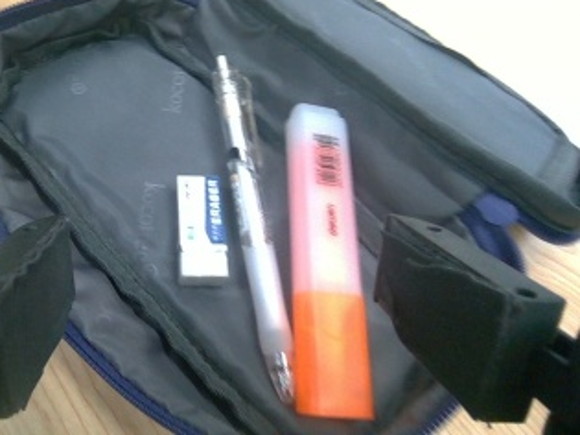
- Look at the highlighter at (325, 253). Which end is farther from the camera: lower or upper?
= the upper end
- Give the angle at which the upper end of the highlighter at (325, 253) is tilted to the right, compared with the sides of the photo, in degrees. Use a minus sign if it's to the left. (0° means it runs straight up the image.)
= -5
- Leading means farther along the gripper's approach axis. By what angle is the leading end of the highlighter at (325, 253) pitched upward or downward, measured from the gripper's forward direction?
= upward by 48°
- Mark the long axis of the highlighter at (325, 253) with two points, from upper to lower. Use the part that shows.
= (312, 102) and (337, 418)
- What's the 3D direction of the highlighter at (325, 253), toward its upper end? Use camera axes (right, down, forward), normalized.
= (-0.04, -0.91, 0.41)
